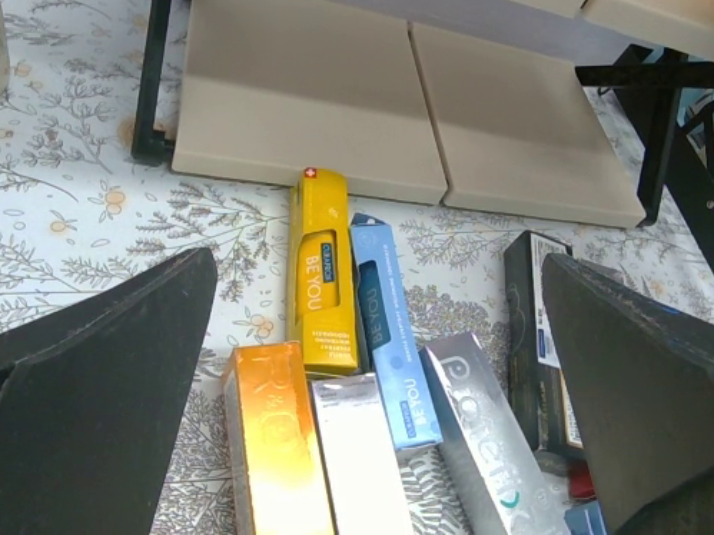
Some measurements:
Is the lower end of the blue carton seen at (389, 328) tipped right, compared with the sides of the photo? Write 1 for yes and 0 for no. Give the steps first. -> Ends: lower (415, 456); upper (366, 211)
Result: 1
